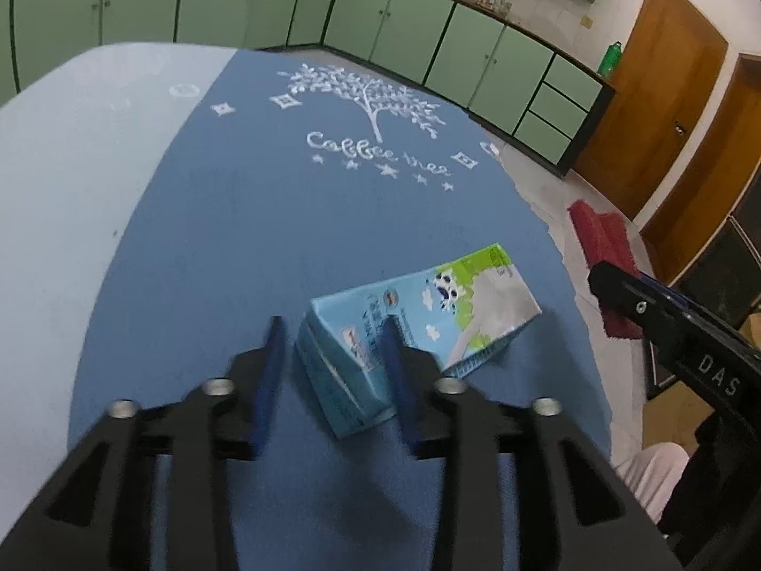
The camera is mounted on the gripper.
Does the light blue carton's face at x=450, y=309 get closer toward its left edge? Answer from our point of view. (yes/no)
Yes.
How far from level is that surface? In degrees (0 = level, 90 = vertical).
9°.
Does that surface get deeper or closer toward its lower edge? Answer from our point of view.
Closer.
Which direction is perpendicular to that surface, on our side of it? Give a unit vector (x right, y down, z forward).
[0.42, -0.44, -0.79]
